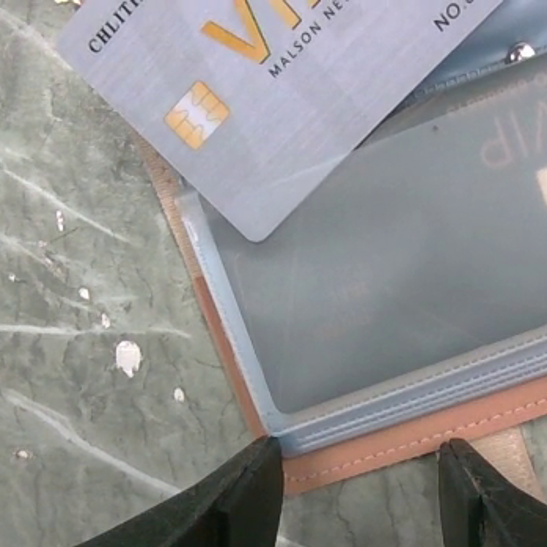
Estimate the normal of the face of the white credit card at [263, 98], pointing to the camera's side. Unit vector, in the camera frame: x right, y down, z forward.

(-0.04, 0.25, -0.97)

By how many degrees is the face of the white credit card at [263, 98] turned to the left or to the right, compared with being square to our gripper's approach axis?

8 degrees to the right

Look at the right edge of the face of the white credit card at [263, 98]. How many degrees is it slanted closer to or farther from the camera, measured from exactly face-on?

3 degrees closer to the camera

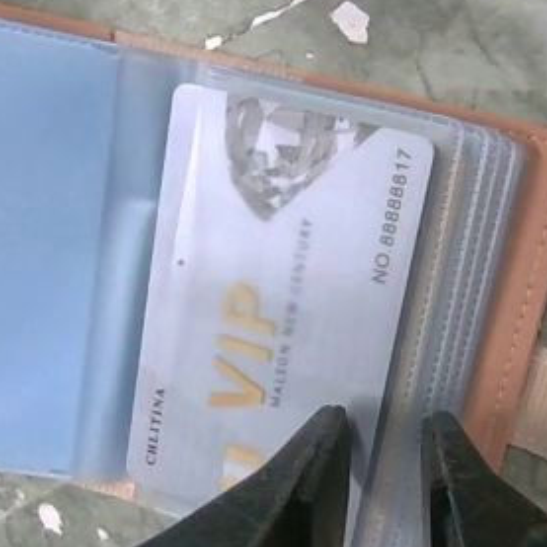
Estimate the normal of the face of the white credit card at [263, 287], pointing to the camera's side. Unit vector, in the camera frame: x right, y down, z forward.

(-0.47, 0.13, -0.88)

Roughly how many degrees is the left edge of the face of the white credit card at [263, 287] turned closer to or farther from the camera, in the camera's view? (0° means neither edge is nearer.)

29 degrees farther from the camera

